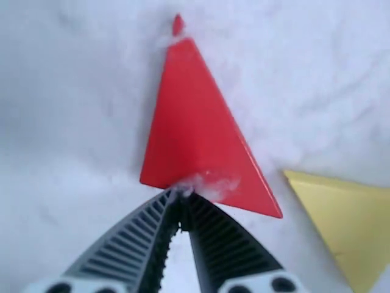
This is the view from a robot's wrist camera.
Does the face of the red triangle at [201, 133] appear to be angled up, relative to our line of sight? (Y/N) N
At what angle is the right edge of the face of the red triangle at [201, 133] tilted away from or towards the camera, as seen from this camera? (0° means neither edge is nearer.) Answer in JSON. {"direction": "towards", "degrees": 3}
